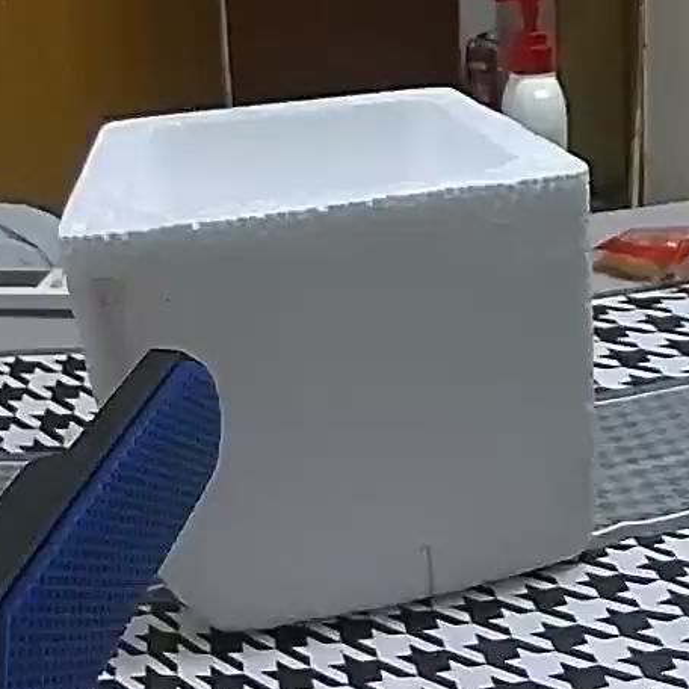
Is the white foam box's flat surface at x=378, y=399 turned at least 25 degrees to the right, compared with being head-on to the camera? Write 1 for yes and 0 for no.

0

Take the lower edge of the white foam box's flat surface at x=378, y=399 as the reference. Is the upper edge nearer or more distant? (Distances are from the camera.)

nearer

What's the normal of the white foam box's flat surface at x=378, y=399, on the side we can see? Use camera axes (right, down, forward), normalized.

[0.17, 0.41, -0.90]

